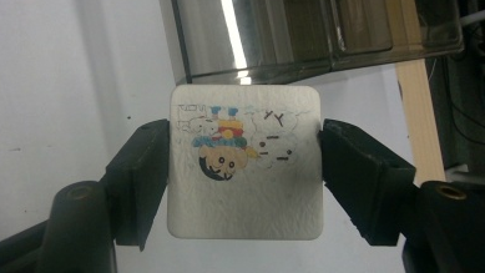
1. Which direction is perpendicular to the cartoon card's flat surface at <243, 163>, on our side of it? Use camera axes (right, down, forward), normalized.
x=0.07, y=-0.05, z=-1.00
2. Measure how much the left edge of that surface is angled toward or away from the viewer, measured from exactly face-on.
4 degrees toward.
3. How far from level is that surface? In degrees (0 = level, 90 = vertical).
23 degrees.
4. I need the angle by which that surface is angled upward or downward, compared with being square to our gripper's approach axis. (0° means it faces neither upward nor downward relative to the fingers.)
23 degrees up.
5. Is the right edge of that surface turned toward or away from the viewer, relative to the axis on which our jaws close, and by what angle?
1 degree toward.
